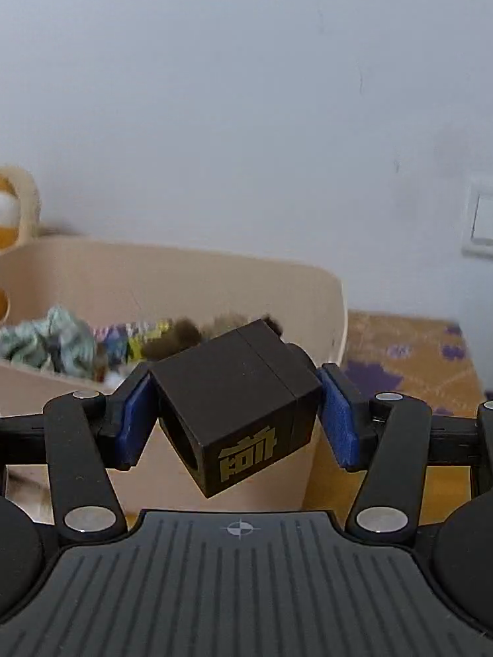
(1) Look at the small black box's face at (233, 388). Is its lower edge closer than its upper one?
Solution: yes
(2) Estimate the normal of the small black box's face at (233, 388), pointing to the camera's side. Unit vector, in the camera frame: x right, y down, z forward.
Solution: (-0.02, -0.67, -0.74)
